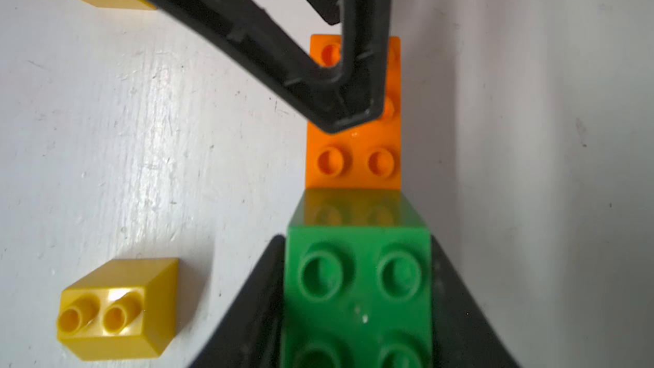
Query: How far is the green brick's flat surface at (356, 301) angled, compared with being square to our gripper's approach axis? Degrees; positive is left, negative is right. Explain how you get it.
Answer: Normal (right, down, forward): (-0.06, 0.13, -0.99)
Fingers: (0.06, -0.72, 0.70)
Result: 0
